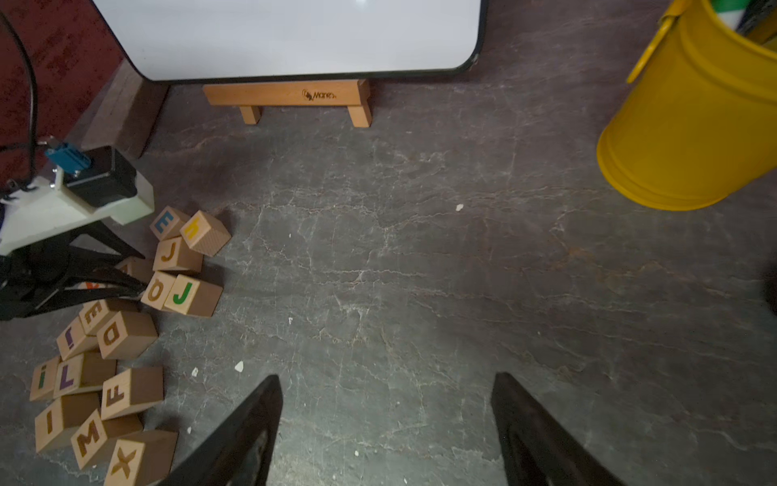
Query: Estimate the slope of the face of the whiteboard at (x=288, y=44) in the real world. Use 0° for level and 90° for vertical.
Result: 66°
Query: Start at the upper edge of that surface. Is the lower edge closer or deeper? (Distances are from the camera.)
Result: deeper
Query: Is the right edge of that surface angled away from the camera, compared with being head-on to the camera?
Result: no
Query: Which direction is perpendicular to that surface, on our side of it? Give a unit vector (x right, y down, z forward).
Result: [-0.30, 0.71, -0.63]
